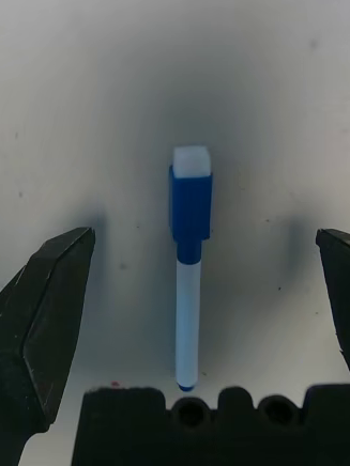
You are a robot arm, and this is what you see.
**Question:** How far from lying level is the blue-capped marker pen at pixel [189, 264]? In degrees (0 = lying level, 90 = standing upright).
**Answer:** 3 degrees

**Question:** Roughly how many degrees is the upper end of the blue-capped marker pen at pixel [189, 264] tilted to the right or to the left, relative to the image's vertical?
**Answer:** To the right by 2 degrees

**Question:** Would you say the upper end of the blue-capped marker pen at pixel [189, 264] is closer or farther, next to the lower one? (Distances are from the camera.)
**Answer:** Closer

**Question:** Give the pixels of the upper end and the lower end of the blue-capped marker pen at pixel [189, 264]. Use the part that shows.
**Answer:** [193, 146] and [184, 390]

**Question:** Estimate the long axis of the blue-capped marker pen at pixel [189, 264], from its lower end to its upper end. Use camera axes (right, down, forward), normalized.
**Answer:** (0.01, -0.81, -0.59)

